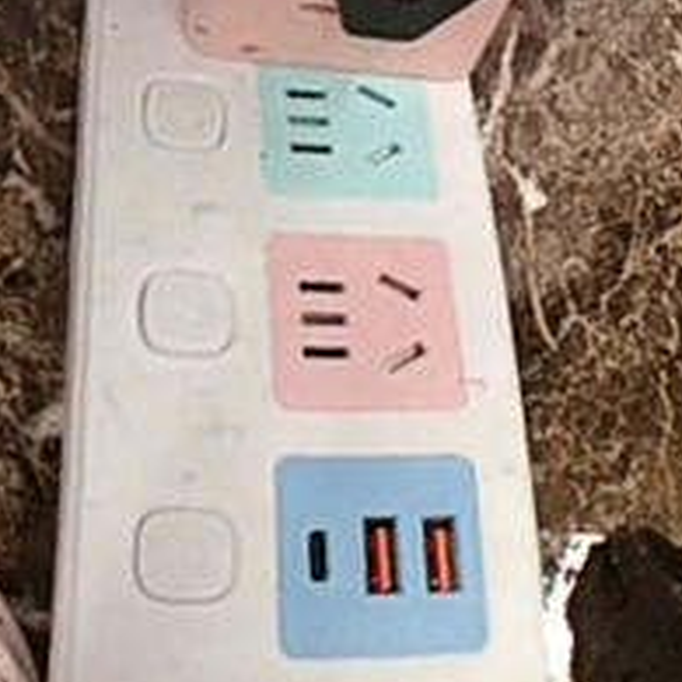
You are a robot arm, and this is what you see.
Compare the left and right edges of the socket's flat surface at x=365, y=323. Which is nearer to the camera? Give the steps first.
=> Normal (right, down, forward): (0.23, -0.41, -0.88)
Result: The left edge.
